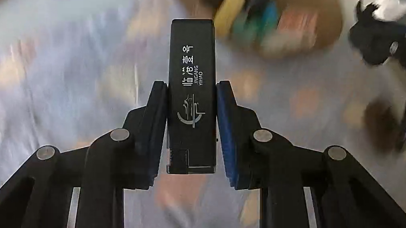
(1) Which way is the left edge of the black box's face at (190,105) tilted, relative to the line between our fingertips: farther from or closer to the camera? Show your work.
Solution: Normal (right, down, forward): (-0.13, -0.21, -0.97)
Line between the fingertips: (1.00, -0.01, 0.07)
Result: Farther.
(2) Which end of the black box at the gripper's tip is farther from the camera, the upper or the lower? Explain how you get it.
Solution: Ends: upper (193,19); lower (190,174)
Axis, lower to upper (right, down, forward): (0.00, -0.98, 0.21)
Result: Upper.
